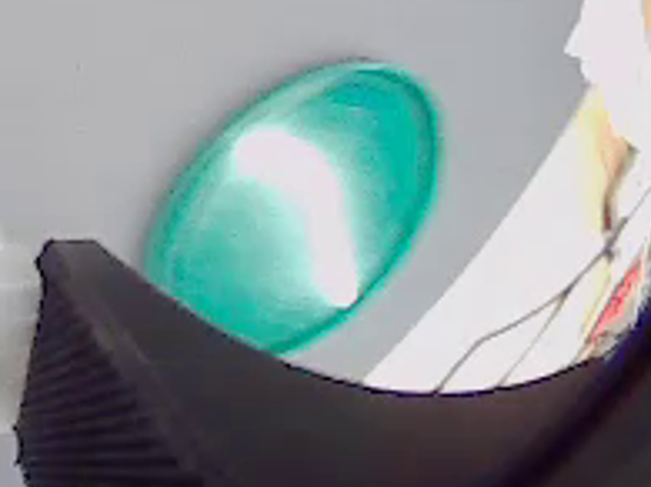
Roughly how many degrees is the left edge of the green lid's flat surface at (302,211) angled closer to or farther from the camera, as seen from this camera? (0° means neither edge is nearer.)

Closer by 32°

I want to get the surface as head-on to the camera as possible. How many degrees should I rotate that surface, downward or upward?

Turn it up by 22°

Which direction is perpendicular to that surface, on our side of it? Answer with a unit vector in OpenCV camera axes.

x=0.53, y=0.36, z=-0.77

